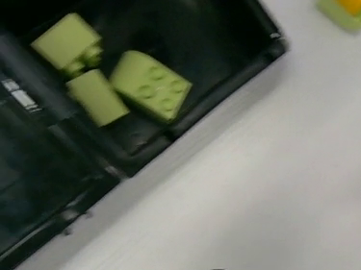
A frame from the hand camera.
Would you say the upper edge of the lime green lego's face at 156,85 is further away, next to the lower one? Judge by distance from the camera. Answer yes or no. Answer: Yes.
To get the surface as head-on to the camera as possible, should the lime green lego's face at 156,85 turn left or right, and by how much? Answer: Turn it 8 deg left.
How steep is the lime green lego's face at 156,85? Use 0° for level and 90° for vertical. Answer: 4 deg.
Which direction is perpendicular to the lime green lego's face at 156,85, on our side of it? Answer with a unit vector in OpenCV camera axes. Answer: (0.18, -0.19, -0.96)
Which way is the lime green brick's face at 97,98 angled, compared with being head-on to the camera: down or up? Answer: Up.
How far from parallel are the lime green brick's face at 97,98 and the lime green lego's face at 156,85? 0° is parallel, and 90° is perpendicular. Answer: 3 deg.
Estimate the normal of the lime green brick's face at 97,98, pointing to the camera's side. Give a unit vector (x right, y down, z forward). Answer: (0.23, -0.20, -0.95)
